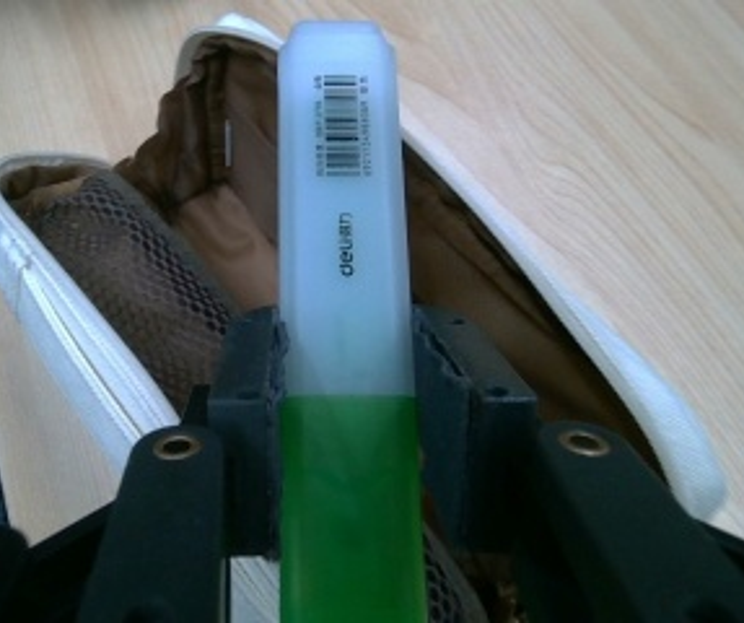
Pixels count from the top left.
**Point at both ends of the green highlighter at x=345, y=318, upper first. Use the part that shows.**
x=331, y=20 and x=358, y=622

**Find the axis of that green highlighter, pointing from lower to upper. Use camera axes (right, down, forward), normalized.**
x=-0.05, y=-0.98, z=0.21

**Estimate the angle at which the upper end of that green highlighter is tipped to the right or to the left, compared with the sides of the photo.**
To the left by 2 degrees.

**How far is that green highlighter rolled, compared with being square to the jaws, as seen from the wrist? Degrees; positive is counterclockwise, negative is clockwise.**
2

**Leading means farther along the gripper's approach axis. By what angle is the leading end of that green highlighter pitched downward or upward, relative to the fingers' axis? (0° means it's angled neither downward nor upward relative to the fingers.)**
Upward by 60 degrees.

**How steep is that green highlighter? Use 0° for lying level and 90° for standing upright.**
9 degrees.

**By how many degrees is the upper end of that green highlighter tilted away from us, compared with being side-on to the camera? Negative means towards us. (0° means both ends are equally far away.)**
15

